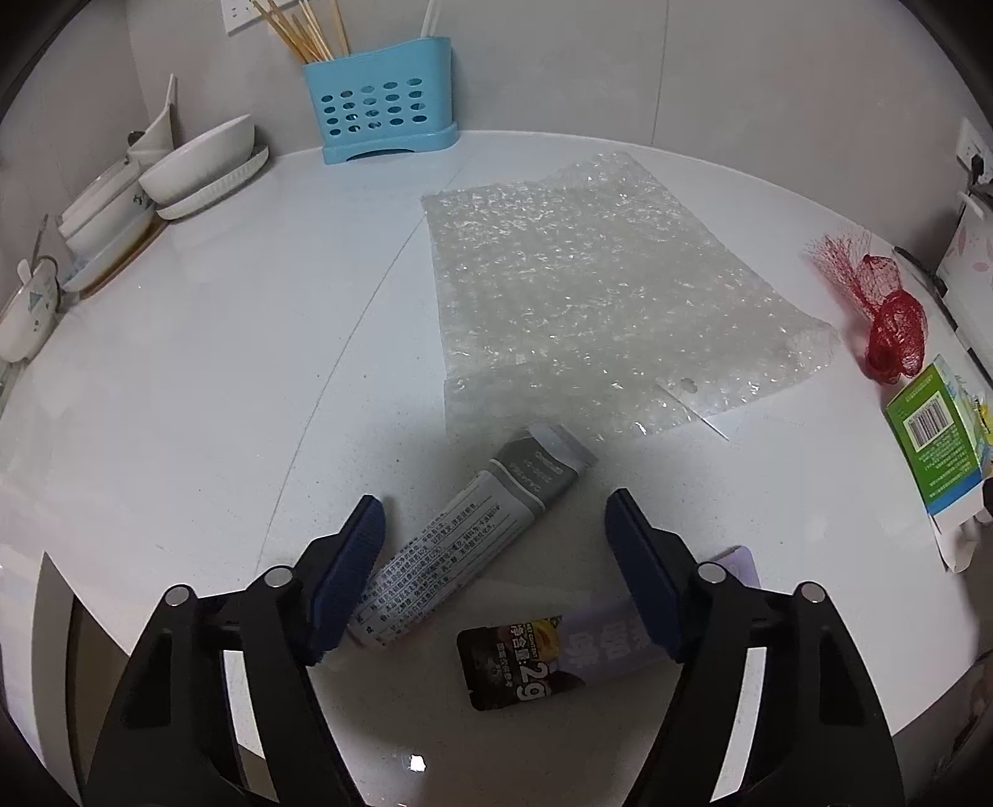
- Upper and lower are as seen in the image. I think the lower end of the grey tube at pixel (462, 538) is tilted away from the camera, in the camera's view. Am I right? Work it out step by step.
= Ends: lower (357, 643); upper (563, 426)
Axis, upper to lower (right, down, forward): (-0.64, 0.62, -0.46)
Result: no
